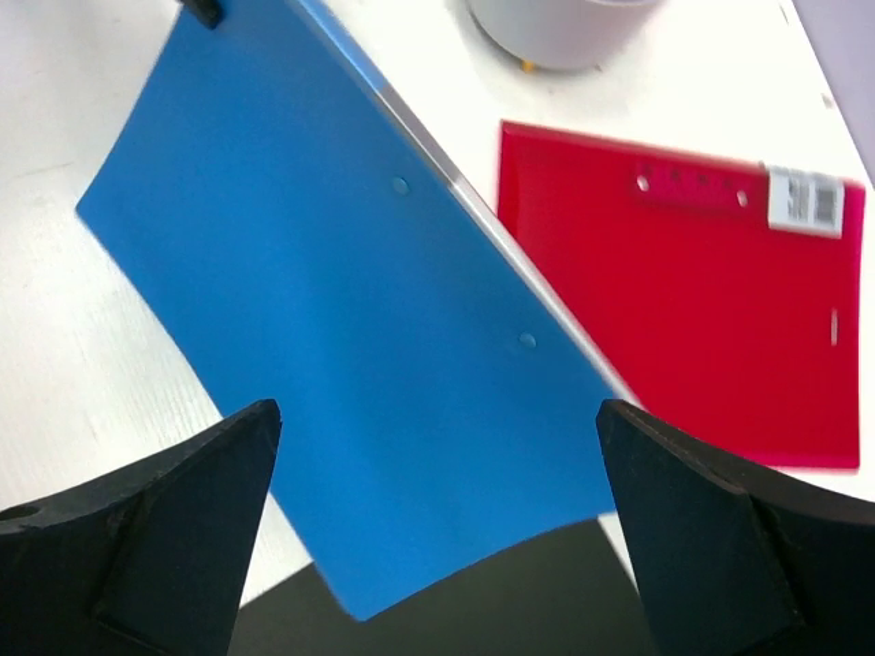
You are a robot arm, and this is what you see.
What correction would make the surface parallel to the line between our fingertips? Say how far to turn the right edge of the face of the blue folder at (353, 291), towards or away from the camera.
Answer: turn it away from the camera by 28 deg
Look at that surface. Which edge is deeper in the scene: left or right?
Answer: the left edge
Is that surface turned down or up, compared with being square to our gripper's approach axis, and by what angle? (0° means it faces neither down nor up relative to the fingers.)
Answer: up by 22 deg
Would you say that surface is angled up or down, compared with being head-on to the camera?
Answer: down
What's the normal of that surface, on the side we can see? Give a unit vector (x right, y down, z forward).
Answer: x=-0.48, y=0.38, z=-0.79
